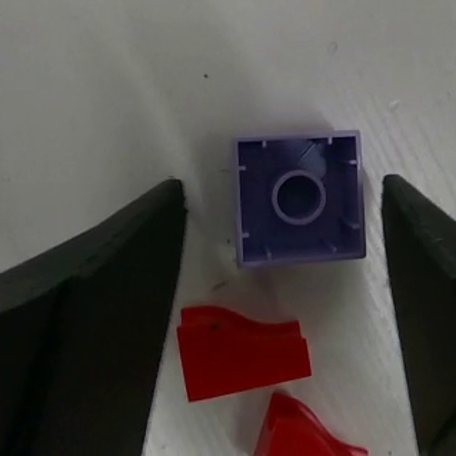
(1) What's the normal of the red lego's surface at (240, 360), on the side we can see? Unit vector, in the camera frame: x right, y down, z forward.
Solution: (0.01, 0.14, -0.99)
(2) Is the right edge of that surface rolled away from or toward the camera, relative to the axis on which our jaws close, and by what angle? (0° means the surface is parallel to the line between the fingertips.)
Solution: 8 deg away
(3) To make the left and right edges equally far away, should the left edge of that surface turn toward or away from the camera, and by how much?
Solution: turn it 2 deg away from the camera
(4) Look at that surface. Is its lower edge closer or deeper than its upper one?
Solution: deeper
